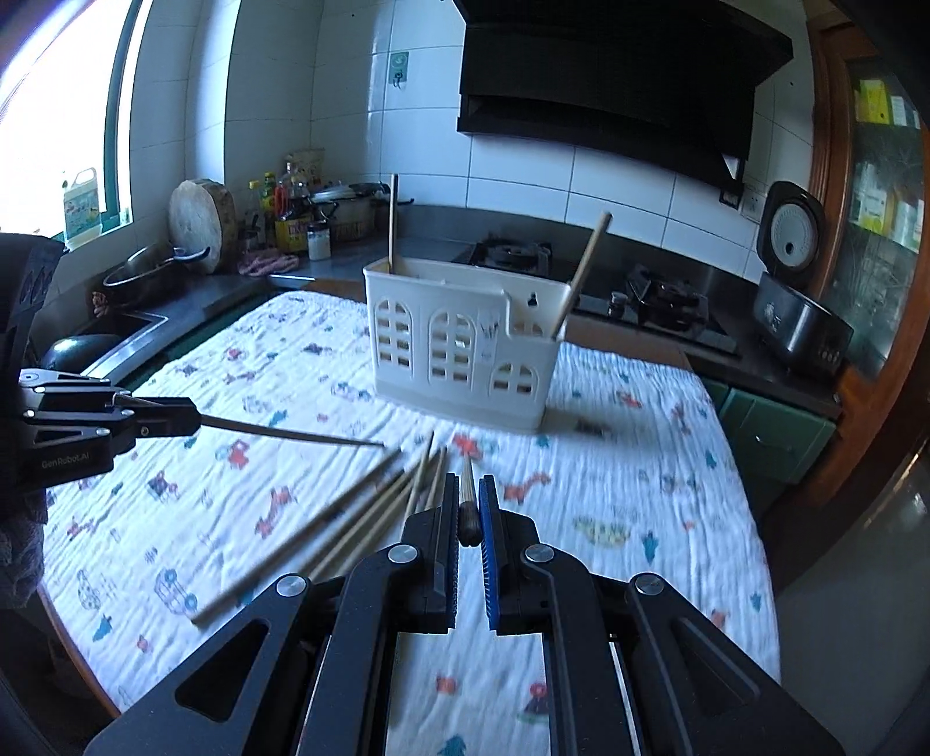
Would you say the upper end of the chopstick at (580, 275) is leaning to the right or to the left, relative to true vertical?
right
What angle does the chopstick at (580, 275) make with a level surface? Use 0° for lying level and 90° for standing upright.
63 deg
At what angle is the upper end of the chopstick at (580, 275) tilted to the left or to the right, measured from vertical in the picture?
23 deg right
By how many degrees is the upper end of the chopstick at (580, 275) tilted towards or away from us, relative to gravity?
26 deg towards
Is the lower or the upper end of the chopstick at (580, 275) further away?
lower
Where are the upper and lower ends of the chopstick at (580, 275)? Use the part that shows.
(606, 211) and (552, 339)
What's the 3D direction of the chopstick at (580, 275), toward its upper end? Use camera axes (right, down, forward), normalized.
(0.07, -0.50, -0.86)
